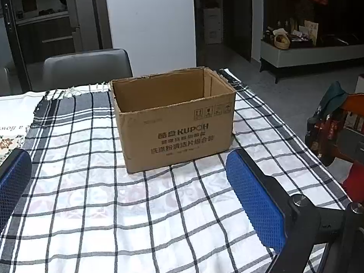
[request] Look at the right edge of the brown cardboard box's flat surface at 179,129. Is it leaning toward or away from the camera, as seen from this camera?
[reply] away from the camera
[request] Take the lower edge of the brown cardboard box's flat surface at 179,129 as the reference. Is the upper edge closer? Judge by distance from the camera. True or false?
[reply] true
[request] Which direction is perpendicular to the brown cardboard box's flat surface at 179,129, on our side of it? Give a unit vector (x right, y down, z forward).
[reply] [0.33, 0.60, -0.73]
